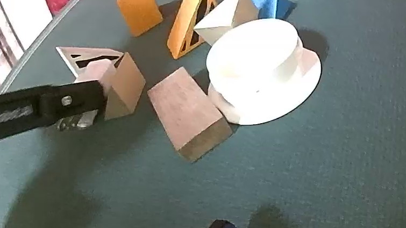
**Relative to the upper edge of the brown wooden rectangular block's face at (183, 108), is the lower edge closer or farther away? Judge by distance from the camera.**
closer

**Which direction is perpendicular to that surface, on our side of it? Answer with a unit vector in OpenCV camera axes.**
[-0.43, -0.63, -0.65]

